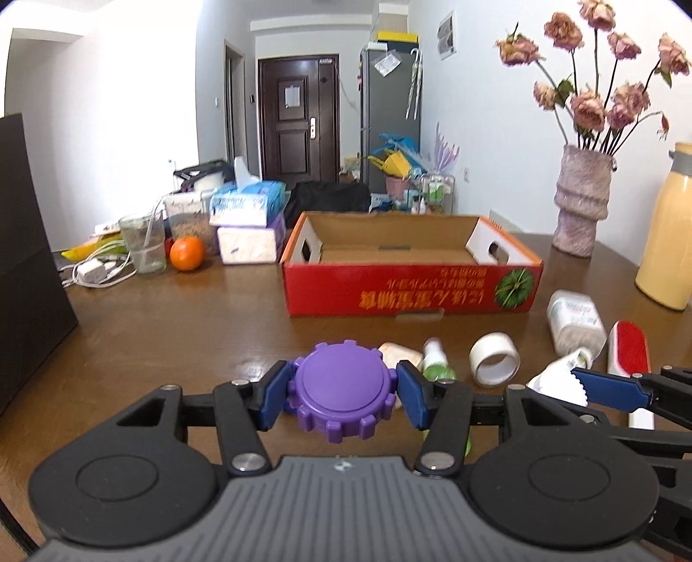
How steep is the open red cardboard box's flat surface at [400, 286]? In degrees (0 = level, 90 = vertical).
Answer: 87 deg
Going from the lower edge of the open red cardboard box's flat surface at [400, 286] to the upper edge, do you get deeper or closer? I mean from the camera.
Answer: closer
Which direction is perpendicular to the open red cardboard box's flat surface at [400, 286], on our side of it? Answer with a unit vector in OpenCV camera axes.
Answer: [0.02, 0.50, -0.87]
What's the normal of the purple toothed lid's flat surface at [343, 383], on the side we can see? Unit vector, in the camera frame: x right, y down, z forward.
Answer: [-0.03, -0.76, -0.65]
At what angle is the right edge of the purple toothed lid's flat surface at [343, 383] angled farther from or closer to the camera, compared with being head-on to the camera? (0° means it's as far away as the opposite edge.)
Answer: closer to the camera by 2 deg
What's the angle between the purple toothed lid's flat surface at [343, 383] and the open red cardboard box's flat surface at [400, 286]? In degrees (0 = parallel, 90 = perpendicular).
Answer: 79 deg
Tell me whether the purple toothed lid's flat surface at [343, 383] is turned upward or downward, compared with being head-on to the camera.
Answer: upward
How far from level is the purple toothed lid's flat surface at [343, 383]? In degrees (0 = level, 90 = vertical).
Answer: 14 deg
